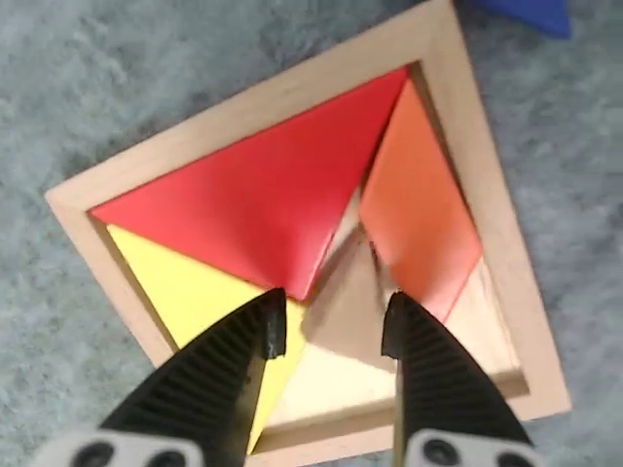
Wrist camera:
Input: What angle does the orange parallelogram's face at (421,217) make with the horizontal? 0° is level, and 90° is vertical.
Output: 4 deg.
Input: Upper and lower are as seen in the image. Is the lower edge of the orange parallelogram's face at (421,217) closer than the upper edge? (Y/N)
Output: N
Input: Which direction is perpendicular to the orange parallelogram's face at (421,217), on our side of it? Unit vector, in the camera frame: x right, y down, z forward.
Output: [-0.13, 0.41, -0.90]
